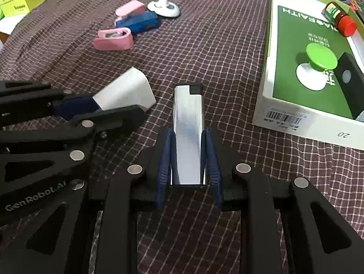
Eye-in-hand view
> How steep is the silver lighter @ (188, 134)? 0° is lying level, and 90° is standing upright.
2 degrees
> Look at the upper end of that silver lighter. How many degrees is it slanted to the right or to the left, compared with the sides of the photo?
0 degrees
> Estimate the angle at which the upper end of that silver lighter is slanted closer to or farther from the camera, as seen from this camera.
30 degrees farther from the camera
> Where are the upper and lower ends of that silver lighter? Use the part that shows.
(188, 84) and (188, 185)
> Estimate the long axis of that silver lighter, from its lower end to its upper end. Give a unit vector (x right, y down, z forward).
[0.02, -0.89, 0.45]
